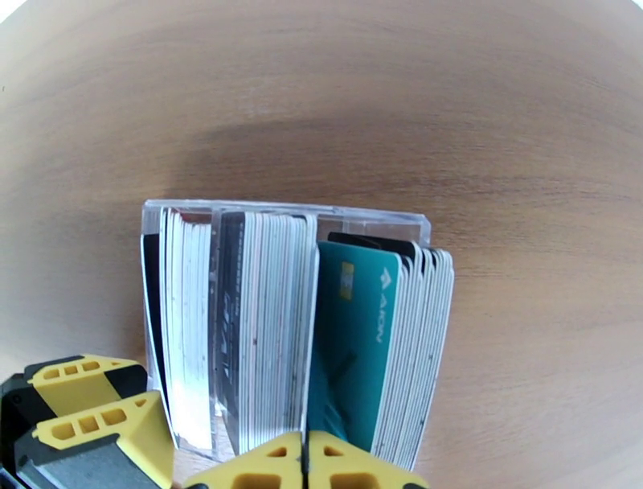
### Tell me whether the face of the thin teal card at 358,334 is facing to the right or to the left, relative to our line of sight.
left

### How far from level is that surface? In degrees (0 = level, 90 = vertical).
54 deg

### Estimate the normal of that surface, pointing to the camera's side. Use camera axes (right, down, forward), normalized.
[-0.84, -0.04, -0.55]

